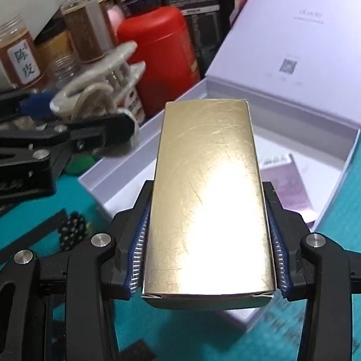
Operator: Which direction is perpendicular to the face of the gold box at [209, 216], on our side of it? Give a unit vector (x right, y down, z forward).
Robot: x=-0.13, y=-0.57, z=-0.81
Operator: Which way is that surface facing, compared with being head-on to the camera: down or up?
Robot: Up.
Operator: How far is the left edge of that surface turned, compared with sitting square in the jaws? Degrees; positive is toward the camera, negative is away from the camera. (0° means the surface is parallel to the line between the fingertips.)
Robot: -3
